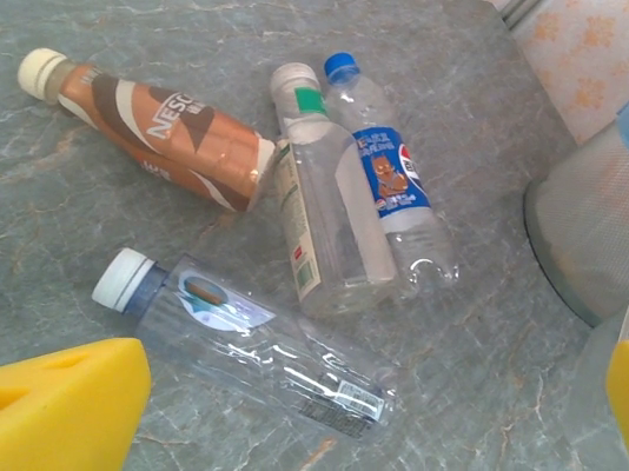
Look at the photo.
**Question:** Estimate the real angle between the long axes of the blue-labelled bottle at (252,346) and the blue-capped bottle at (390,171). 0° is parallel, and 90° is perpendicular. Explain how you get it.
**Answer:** Ends: left (104,272); right (395,416)
Axis, right to left (right, down, forward): (-0.86, -0.49, -0.14)
Other ends: upper (340,52); lower (439,290)
Other axis, lower to upper: (-0.29, -0.89, 0.34)
Result: 50 degrees

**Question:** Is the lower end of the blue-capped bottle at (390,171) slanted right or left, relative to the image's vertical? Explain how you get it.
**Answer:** Ends: lower (439,290); upper (340,52)
Result: right

